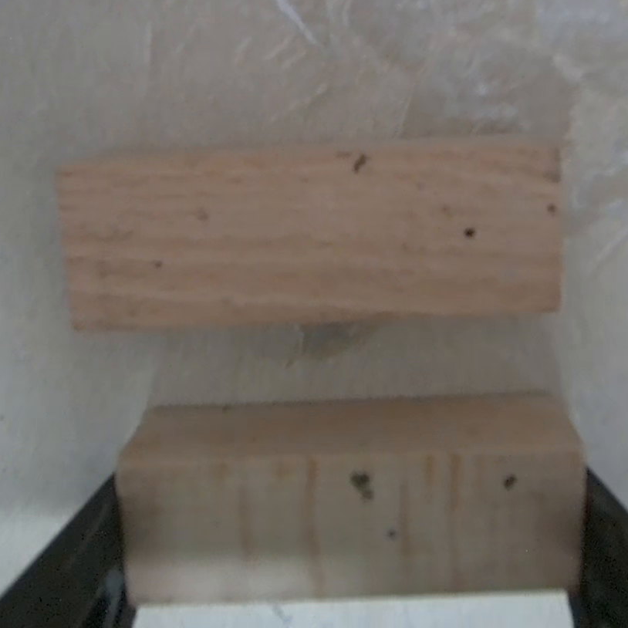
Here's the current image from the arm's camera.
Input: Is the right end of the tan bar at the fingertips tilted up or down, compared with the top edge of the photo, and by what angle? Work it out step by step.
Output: Ends: right [593, 508]; left [109, 509]
Result: 0 degrees
